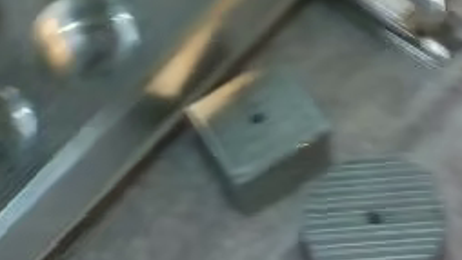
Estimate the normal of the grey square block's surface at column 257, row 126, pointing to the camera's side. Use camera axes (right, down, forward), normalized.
x=-0.21, y=-0.45, z=-0.87

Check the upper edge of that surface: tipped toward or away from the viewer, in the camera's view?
away

